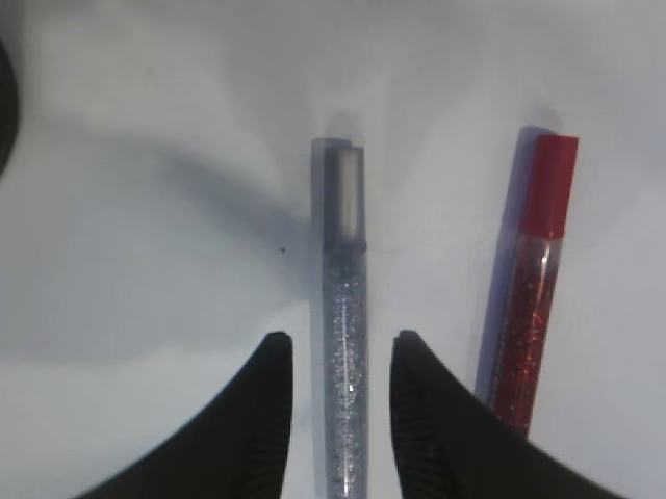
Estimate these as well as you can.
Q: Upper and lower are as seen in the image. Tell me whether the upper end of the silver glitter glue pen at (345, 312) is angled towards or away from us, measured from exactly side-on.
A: Towards.
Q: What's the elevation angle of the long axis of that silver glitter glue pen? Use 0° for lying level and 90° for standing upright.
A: 3 deg.
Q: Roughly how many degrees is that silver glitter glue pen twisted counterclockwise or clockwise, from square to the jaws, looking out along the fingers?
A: CCW by 2 deg.
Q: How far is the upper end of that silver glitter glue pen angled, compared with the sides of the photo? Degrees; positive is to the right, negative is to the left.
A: -1
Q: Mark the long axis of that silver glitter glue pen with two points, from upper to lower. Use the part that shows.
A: (342, 148) and (348, 498)
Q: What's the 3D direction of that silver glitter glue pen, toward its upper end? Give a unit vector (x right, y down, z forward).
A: x=-0.02, y=-0.99, z=-0.16
